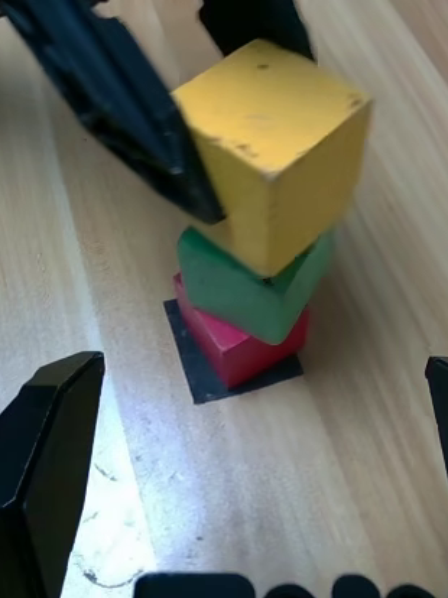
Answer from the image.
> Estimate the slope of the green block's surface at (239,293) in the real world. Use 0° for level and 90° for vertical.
89°
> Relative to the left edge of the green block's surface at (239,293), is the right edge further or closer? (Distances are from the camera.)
closer
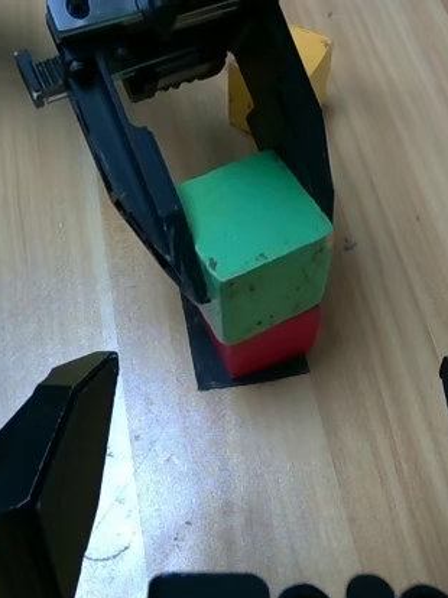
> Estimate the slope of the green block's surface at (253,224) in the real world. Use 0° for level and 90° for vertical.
7°
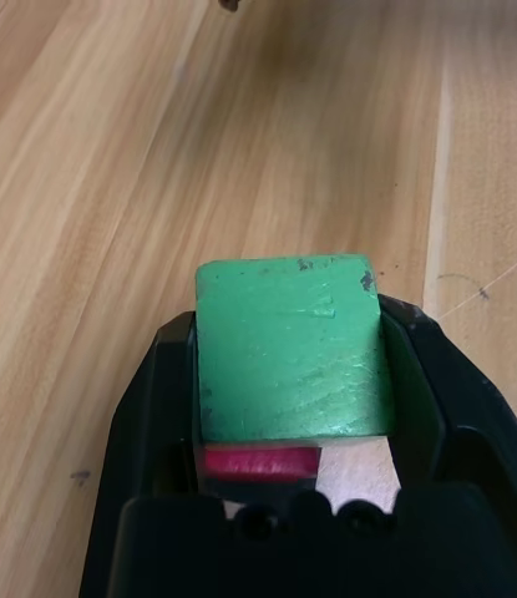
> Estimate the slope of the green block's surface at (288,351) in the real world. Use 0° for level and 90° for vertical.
6°
